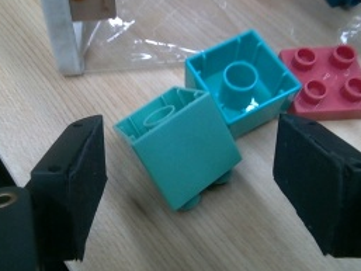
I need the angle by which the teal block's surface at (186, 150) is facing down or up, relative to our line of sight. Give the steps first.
Normal (right, down, forward): [0.39, 0.18, -0.90]
Result: 15 degrees down
